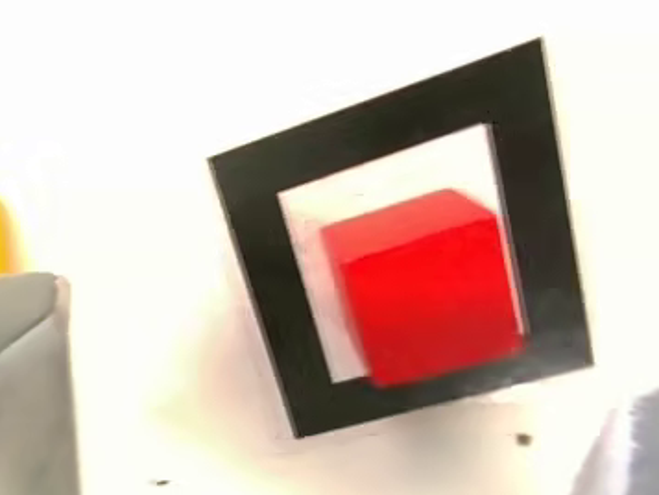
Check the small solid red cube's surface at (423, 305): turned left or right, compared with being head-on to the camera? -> Right
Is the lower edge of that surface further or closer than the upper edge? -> Further
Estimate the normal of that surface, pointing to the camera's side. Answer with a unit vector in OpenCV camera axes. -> [0.15, 0.25, -0.96]
